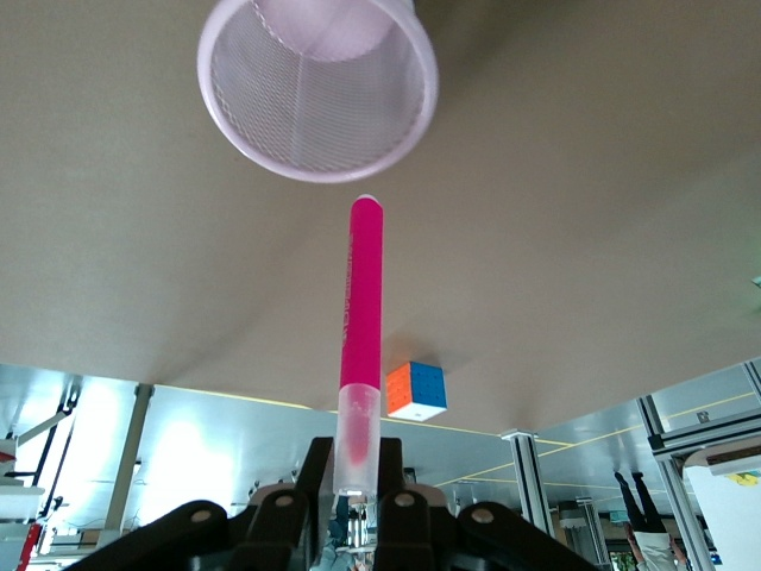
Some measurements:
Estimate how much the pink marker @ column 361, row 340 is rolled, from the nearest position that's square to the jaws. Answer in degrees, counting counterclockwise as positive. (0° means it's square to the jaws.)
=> -1
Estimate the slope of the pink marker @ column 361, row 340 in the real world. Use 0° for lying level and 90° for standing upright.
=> 85°
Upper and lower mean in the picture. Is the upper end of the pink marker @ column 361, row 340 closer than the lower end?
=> No
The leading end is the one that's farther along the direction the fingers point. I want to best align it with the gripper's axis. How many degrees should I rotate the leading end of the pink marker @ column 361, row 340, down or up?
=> Turn it 57° down
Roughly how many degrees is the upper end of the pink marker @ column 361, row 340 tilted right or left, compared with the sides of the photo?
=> 2° right
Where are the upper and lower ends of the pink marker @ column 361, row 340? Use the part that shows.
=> column 365, row 195 and column 356, row 494
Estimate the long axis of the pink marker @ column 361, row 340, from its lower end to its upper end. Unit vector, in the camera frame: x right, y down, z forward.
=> [0.01, -0.88, 0.48]
